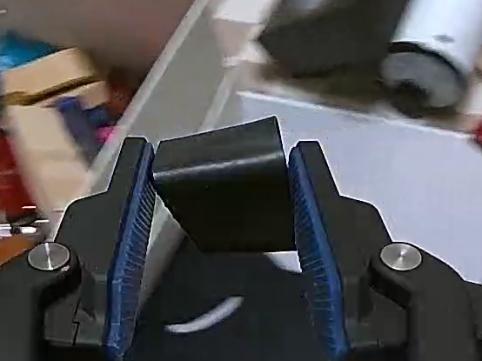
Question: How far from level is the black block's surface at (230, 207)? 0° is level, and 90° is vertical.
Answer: 78 degrees.

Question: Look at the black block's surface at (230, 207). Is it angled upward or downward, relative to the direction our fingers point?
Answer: Downward.

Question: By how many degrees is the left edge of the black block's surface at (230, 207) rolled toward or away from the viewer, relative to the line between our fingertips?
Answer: 3 degrees toward the viewer.

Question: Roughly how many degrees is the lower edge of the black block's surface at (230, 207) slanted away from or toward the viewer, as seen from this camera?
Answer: 55 degrees away from the viewer.

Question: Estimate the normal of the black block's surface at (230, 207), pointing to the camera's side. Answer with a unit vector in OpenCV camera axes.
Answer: (0.08, 0.79, -0.61)

